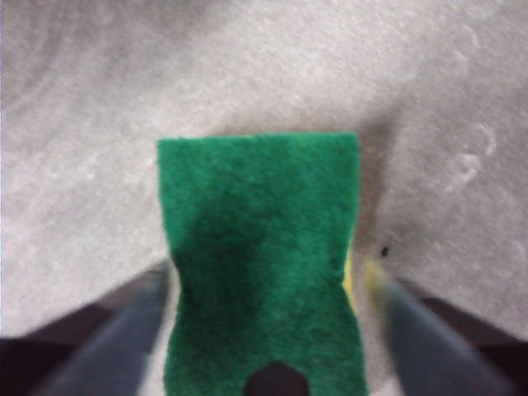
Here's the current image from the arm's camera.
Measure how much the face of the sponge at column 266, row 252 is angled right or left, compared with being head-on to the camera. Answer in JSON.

{"direction": "left", "degrees": 2}

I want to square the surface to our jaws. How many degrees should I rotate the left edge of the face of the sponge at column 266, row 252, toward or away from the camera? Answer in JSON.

{"turn": "toward", "degrees": 2}

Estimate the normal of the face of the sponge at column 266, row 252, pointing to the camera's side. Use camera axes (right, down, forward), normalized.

(-0.04, 0.00, -1.00)

